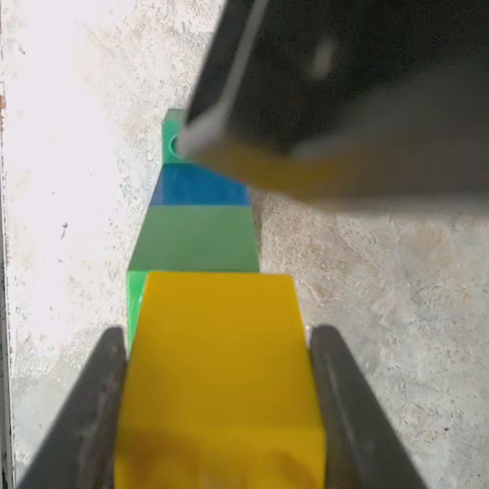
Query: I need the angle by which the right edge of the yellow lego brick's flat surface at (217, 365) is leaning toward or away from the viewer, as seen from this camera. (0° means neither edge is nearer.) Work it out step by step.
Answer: Normal (right, down, forward): x=-0.01, y=-0.84, z=-0.54
Result: Toward the viewer by 3°.
